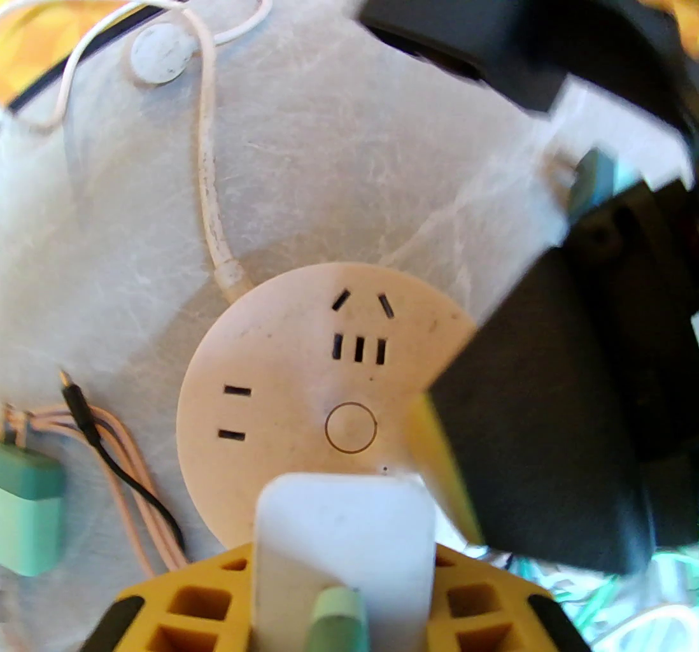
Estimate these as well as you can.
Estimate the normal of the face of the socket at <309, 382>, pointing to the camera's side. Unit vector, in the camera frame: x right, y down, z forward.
x=0.06, y=-0.25, z=-0.97

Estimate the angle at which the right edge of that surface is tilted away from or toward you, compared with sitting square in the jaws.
2 deg toward me.

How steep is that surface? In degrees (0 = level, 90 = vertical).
3 deg.

